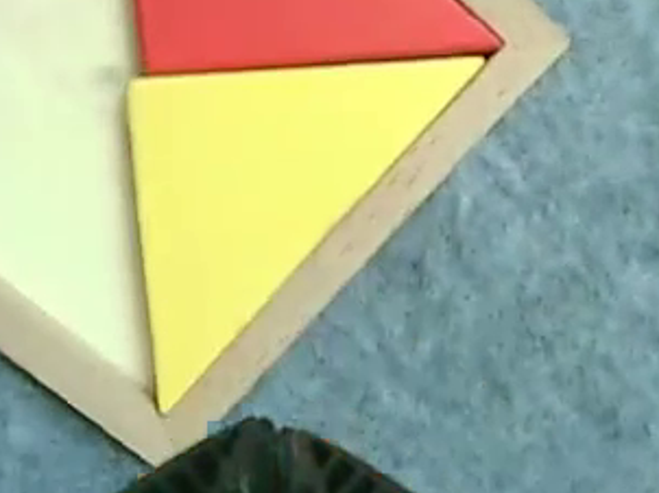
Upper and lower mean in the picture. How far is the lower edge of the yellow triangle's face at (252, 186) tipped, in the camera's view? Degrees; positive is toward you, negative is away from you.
-7
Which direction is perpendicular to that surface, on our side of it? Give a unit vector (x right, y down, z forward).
[0.07, 0.18, -0.98]
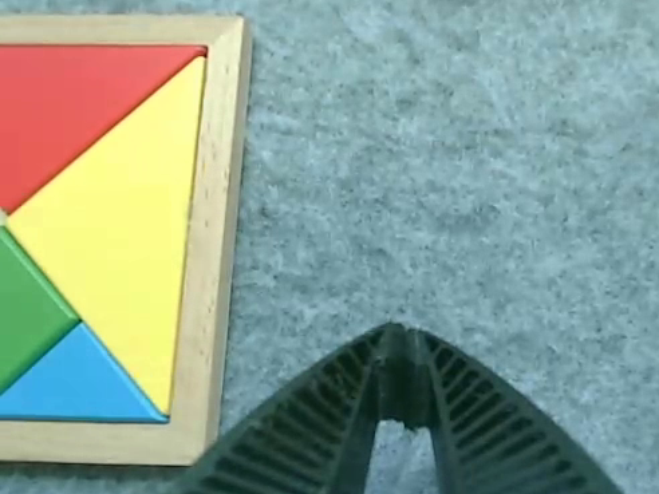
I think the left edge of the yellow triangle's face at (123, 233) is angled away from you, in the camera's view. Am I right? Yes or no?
yes
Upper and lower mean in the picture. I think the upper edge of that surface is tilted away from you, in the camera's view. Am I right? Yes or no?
yes
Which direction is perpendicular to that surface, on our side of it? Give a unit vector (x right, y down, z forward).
[-0.19, -0.17, -0.97]
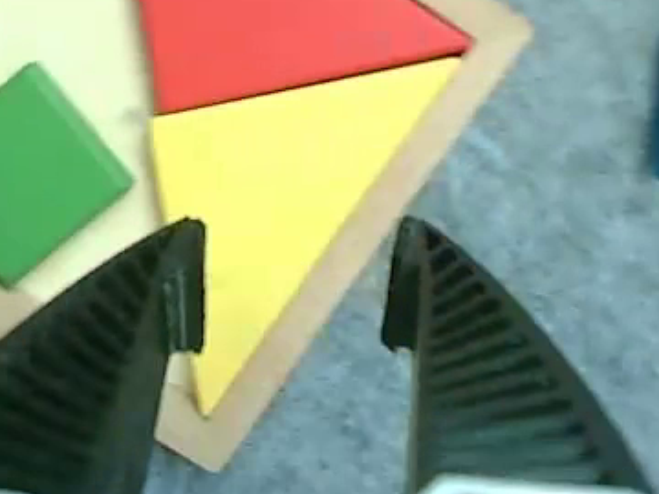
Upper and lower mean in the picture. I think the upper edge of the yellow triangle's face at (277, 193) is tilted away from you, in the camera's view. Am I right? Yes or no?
no
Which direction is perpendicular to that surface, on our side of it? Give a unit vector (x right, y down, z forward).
[0.11, 0.27, -0.96]
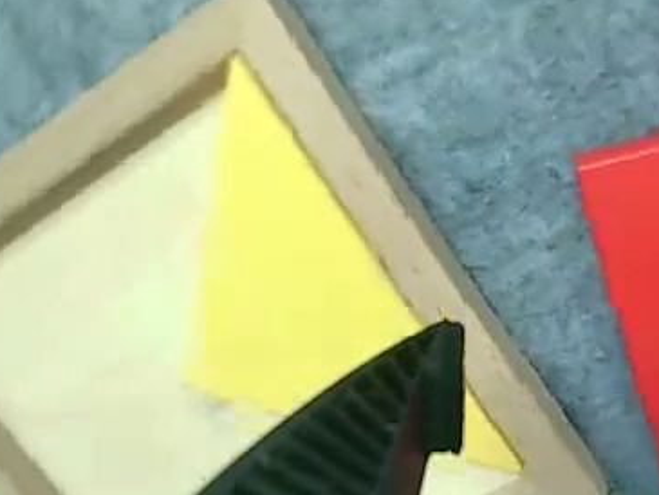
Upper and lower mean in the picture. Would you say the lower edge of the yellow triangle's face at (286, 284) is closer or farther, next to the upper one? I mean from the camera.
farther
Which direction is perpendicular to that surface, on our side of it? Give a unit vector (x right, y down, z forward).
[-0.33, 0.33, -0.88]
